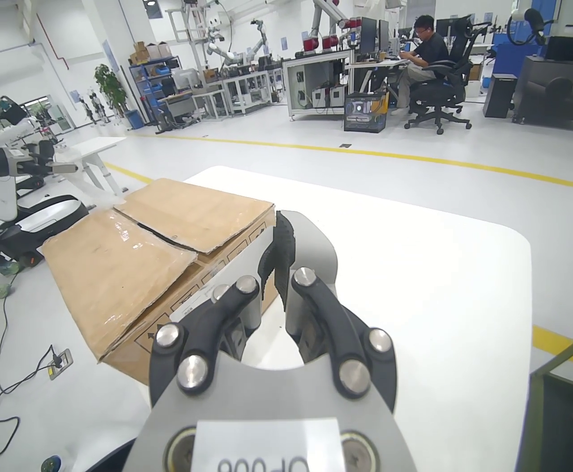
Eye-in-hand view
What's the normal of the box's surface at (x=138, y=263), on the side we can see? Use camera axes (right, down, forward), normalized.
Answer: (-0.13, -0.73, -0.67)
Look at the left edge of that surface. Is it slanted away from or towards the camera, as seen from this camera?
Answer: Away.
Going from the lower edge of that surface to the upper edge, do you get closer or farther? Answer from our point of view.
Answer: Farther.
